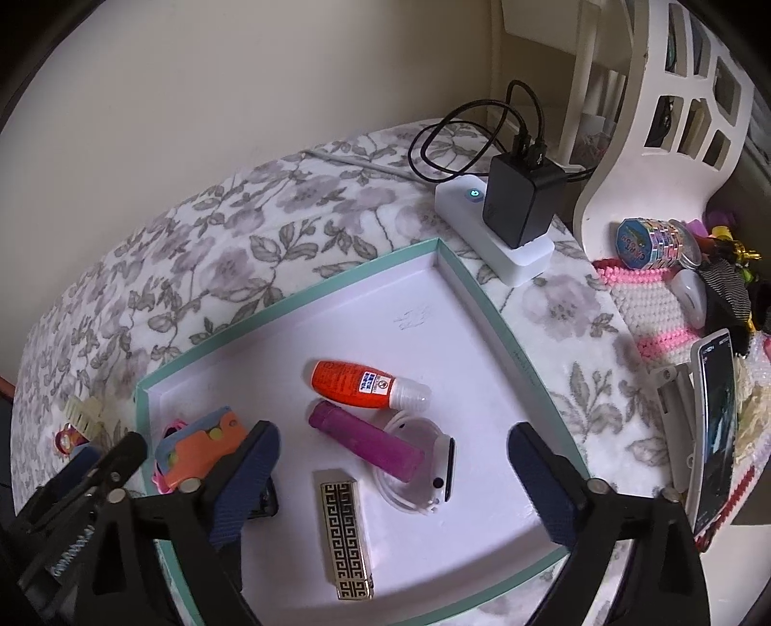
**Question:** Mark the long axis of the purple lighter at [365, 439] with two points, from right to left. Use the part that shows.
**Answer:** [418, 468] and [314, 408]

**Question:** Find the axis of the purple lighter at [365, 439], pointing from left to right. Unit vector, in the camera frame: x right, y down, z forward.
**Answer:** [0.77, 0.18, -0.62]

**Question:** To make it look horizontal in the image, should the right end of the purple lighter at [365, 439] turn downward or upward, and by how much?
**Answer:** turn it up by 30°

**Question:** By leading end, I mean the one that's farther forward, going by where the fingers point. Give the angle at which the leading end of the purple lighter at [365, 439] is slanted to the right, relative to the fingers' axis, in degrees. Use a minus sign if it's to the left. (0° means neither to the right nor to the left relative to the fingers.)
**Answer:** -51

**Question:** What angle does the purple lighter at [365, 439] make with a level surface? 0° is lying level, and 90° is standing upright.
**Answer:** 20°

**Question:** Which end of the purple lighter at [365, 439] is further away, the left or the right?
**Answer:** left

